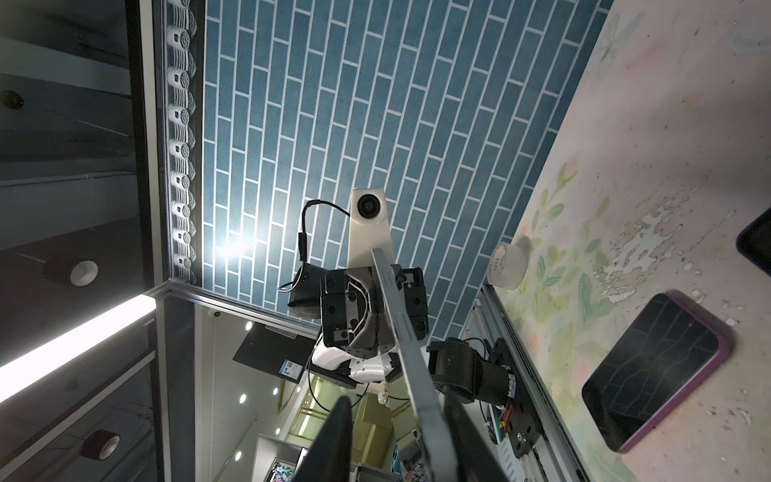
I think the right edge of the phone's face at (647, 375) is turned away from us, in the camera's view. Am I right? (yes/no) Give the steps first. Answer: Normal (right, down, forward): [-0.96, -0.26, 0.05]
Result: No.
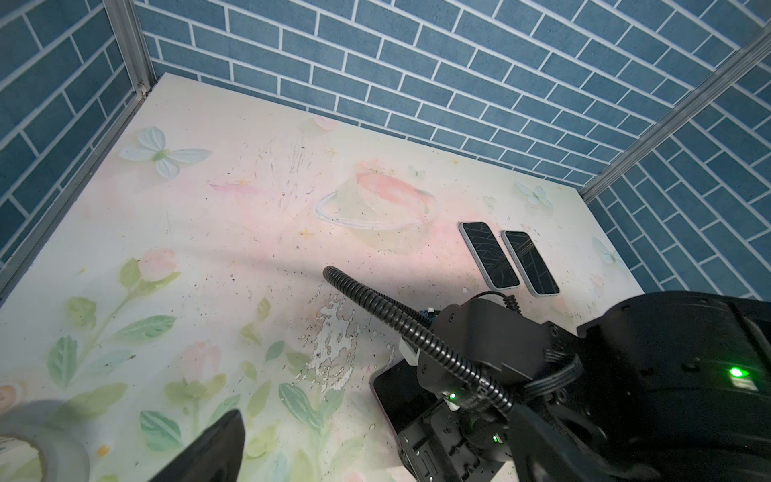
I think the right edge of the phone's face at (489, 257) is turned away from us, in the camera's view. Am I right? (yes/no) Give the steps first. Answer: Normal (right, down, forward): [0.33, -0.60, -0.73]
Result: Yes.
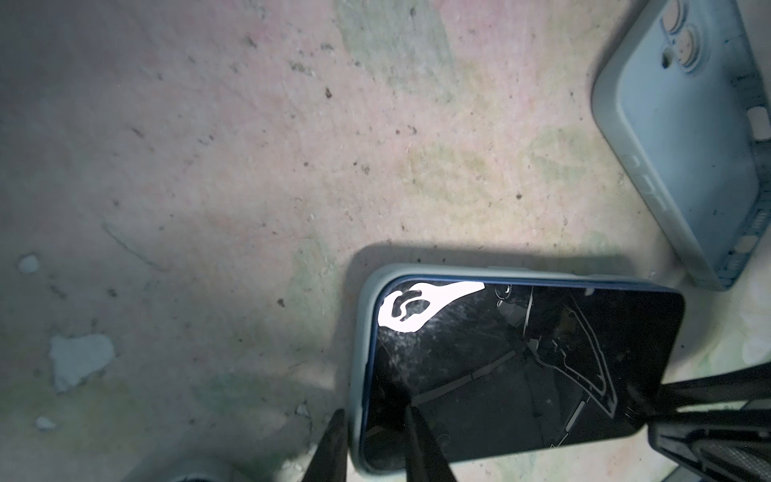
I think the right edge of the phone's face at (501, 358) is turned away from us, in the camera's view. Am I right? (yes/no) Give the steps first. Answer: Normal (right, down, forward): [0.28, 0.12, -0.95]
Result: Yes.
